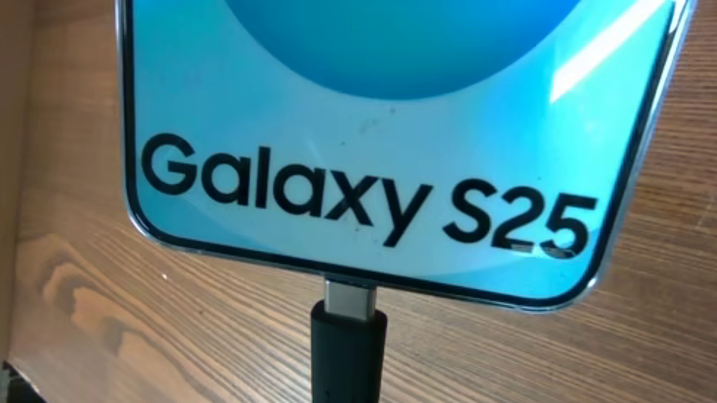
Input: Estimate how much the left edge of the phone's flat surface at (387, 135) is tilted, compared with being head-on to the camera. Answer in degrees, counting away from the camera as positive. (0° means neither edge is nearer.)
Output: 5
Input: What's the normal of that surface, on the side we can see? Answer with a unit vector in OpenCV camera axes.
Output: x=-0.14, y=0.19, z=-0.97
